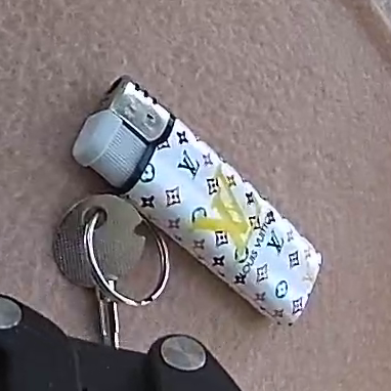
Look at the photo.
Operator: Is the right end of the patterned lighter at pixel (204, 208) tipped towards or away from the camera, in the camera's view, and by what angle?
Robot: Away by 30 degrees
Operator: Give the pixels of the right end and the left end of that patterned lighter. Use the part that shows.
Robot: (304, 312) and (96, 107)
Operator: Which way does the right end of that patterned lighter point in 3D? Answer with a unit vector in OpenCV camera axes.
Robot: x=0.66, y=0.60, z=0.45
